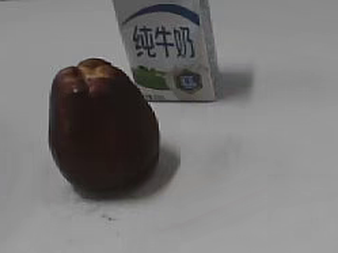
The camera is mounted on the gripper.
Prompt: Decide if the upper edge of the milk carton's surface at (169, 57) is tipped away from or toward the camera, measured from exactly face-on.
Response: Toward.

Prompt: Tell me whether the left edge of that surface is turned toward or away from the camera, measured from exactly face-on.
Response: Away.

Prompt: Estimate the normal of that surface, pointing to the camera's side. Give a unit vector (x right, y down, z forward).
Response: x=-0.31, y=0.61, z=-0.73

